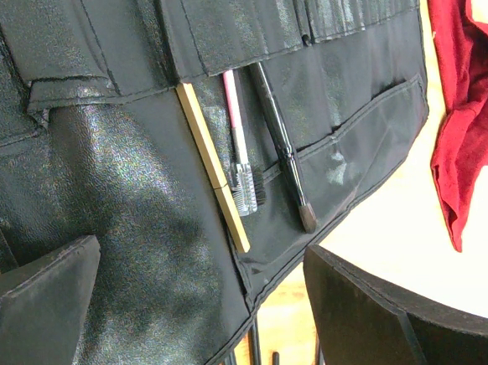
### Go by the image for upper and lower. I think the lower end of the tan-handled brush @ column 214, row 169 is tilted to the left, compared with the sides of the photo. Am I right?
No.

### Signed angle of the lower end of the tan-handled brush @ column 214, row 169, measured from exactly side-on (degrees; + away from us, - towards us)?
12

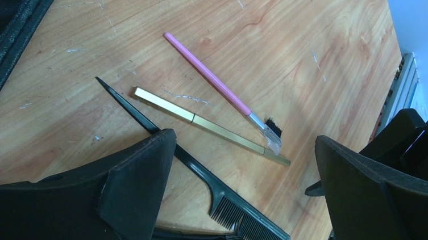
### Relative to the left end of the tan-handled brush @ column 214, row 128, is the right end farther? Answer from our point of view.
Yes.

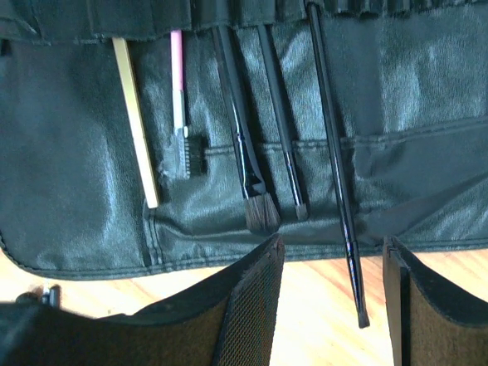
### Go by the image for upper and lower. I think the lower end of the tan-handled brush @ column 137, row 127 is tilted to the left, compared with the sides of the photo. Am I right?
No.

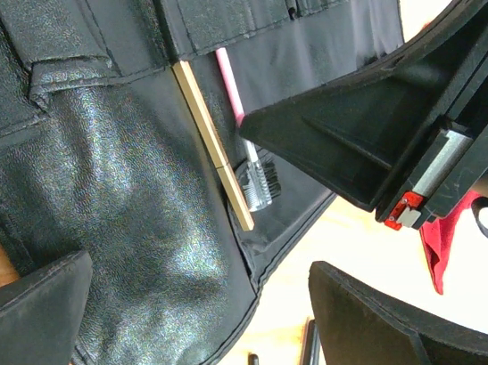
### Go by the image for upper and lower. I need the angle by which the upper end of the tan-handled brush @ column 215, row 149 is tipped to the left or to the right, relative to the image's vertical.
To the left by 23 deg.

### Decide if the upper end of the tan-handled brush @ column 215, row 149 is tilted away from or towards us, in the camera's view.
Towards us.

